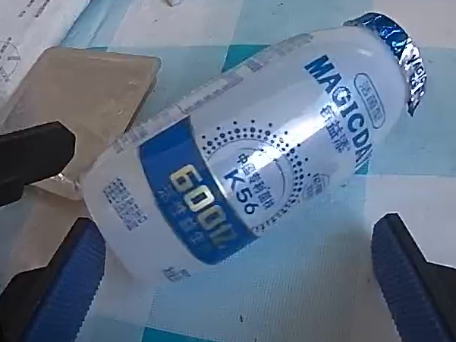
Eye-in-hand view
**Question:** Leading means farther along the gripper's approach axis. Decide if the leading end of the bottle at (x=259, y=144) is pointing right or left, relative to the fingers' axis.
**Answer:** Right

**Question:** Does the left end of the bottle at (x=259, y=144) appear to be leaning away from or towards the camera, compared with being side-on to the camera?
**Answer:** Towards the camera

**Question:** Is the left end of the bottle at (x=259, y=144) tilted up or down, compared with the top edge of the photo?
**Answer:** Down

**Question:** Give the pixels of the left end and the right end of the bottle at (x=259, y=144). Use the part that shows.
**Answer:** (x=106, y=245) and (x=409, y=38)

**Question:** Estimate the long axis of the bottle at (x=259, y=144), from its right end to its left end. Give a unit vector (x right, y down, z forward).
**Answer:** [-0.82, 0.56, -0.08]

